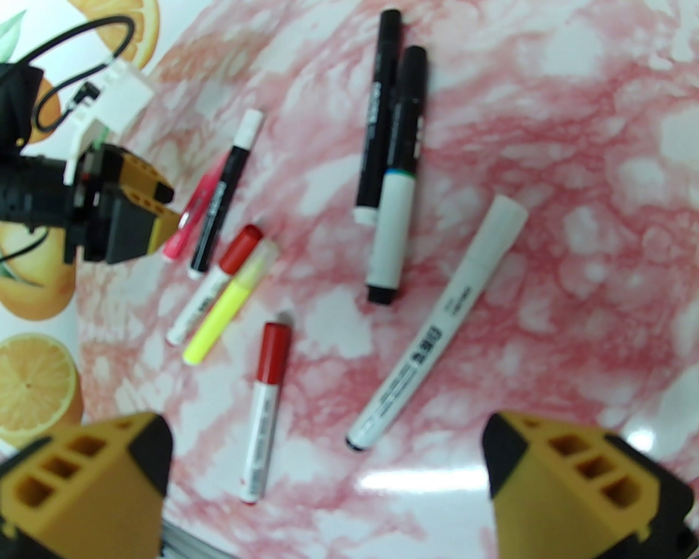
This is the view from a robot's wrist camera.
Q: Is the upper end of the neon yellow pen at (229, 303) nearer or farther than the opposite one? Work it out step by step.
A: Ends: upper (274, 243); lower (186, 364)
Axis, lower to upper (right, down, forward): (0.63, -0.70, -0.34)
Result: nearer
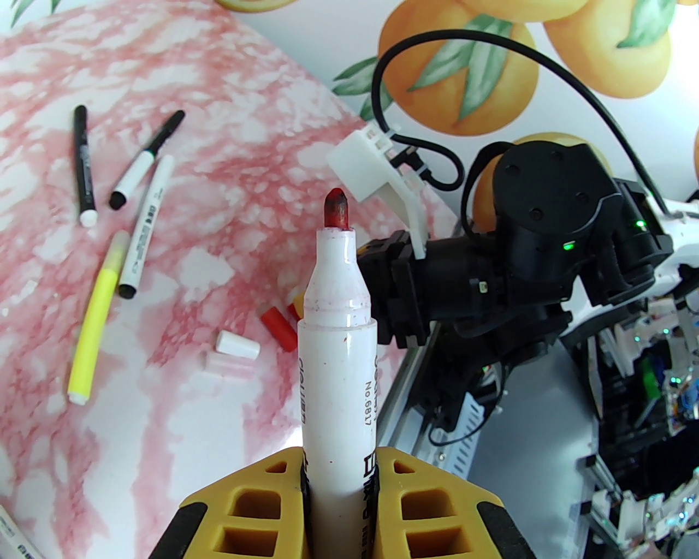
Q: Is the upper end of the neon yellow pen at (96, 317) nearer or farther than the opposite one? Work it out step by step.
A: Ends: upper (124, 231); lower (77, 404)
Axis, lower to upper (right, down, forward): (-0.04, -0.84, 0.54)
Result: farther
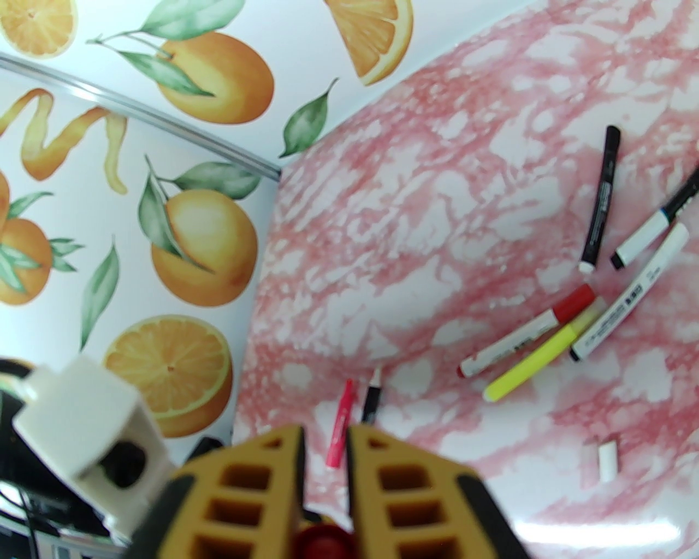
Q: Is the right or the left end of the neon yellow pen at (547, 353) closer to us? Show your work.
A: Ends: right (605, 301); left (484, 399)
Axis, left to right (right, down, forward): (0.61, -0.64, -0.46)
Result: right
